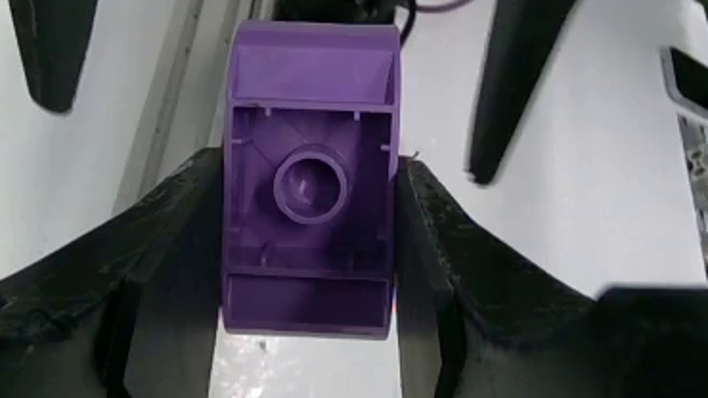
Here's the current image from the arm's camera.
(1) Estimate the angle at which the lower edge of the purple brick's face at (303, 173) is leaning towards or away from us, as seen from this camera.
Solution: away from us by 7°
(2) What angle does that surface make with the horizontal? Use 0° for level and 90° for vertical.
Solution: 42°
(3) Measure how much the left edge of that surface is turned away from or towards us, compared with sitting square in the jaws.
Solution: towards us by 1°
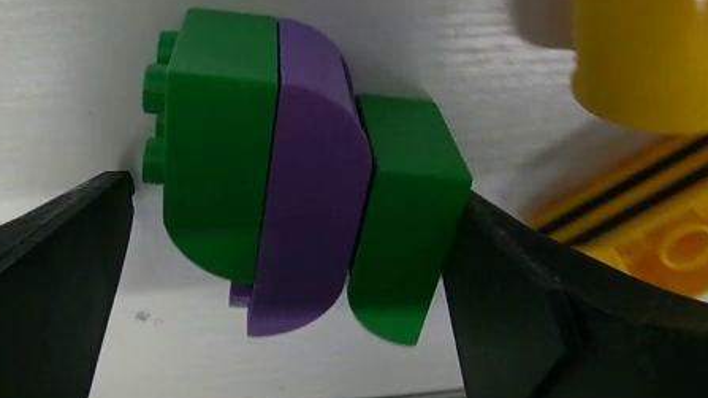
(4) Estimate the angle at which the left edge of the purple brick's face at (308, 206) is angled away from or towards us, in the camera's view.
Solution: towards us by 4°
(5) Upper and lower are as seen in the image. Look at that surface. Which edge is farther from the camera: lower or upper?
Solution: the lower edge
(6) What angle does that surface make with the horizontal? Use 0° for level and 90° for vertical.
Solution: 2°
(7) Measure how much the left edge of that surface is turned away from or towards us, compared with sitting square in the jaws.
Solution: towards us by 3°
